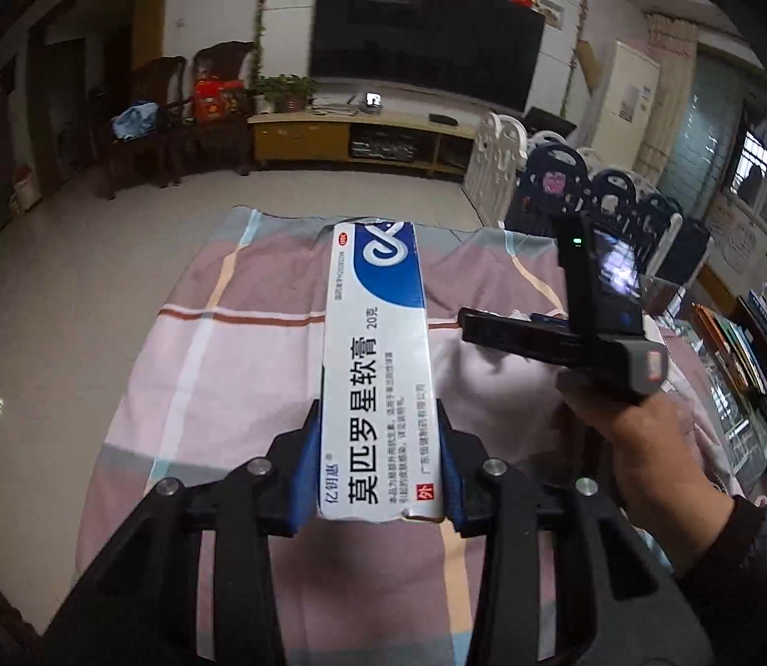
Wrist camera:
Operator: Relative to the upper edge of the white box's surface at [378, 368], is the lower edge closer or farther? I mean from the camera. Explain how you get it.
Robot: Normal (right, down, forward): x=0.00, y=-0.52, z=-0.85
Result: closer
